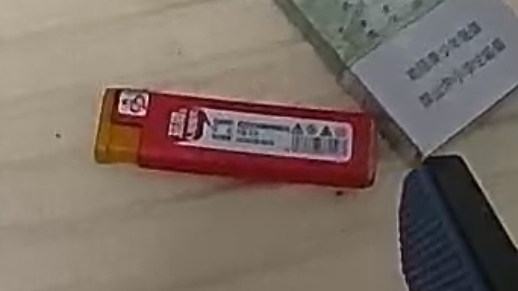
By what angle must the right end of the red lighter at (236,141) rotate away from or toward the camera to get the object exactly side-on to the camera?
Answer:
0°
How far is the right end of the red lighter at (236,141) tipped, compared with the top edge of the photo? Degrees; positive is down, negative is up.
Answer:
7
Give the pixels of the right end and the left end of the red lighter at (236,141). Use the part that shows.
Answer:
(377,158) and (96,121)
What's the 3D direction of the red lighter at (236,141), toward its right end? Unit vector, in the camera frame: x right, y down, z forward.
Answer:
x=0.99, y=0.13, z=0.02
